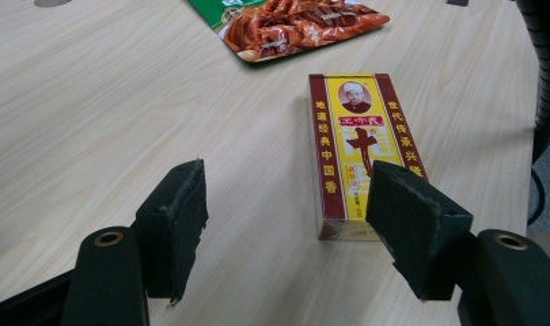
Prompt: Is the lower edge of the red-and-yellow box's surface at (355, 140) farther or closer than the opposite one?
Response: Closer.

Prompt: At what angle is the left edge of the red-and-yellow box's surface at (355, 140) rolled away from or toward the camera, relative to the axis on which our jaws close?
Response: 2° away from the camera.

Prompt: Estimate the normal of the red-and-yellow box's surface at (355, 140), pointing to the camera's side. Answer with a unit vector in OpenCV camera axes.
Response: [0.00, -0.62, -0.79]

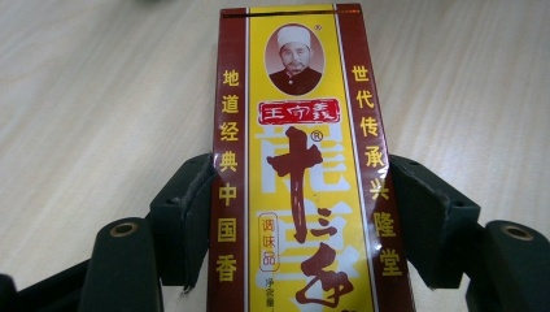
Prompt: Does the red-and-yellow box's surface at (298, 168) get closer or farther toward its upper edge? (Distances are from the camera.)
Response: Farther.

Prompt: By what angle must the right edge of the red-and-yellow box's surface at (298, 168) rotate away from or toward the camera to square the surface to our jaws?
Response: Turn it 3° away from the camera.

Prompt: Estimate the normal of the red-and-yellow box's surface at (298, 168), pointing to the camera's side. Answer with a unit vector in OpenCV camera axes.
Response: [-0.05, -0.34, -0.94]

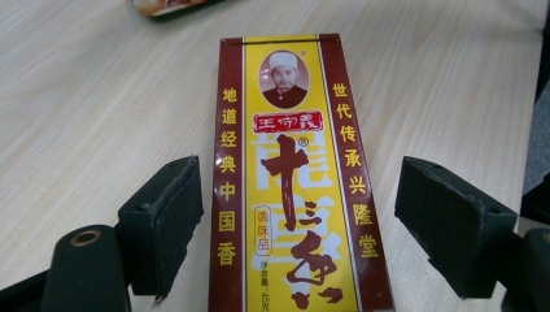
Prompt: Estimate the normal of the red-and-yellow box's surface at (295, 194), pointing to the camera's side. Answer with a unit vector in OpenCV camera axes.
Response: [-0.01, -0.43, -0.90]

